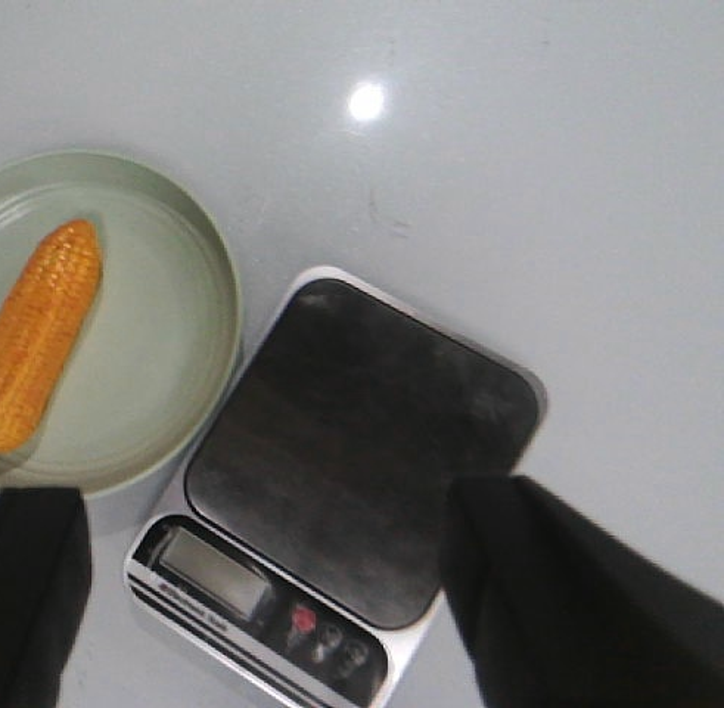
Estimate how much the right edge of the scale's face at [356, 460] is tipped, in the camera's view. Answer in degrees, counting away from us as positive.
2
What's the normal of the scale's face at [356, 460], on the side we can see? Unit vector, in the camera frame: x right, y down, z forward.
(0.04, -0.12, -0.99)
